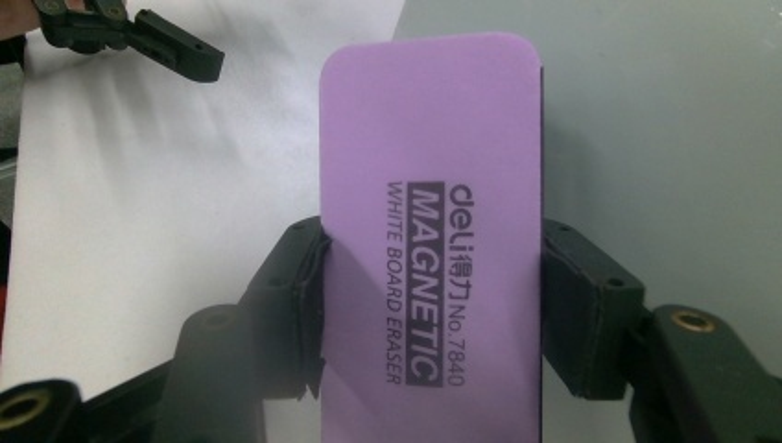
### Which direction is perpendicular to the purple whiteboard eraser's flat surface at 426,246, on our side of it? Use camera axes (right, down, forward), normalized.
[-0.18, 0.00, -0.98]

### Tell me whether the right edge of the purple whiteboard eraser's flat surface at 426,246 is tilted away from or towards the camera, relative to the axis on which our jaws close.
Towards the camera

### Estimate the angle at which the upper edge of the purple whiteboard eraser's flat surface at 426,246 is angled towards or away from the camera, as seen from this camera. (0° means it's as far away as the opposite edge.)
3° towards the camera

